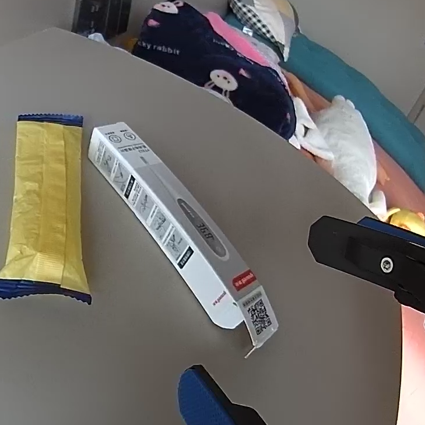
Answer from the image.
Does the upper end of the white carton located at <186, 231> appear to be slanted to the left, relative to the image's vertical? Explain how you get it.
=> Ends: upper <95, 127>; lower <263, 343>
Result: yep
